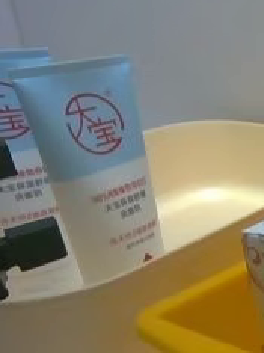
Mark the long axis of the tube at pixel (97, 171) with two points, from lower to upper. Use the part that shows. (123, 275) and (70, 59)
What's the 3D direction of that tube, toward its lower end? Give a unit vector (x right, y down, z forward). [0.17, 0.95, 0.26]
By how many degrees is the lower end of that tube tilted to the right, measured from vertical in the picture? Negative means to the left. 14
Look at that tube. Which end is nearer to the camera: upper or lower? The upper end
